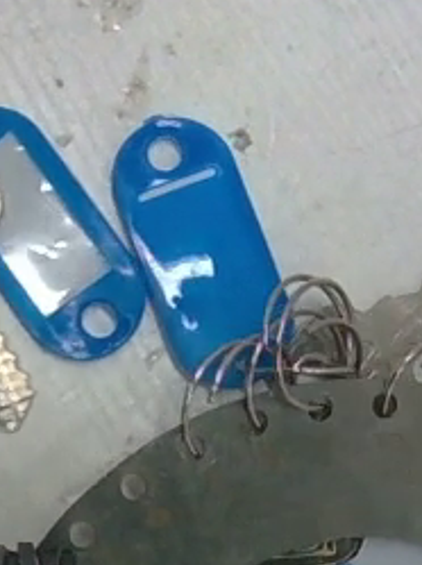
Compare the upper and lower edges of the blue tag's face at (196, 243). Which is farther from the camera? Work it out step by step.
Normal (right, down, forward): x=0.17, y=-0.17, z=-0.97
Result: Upper.
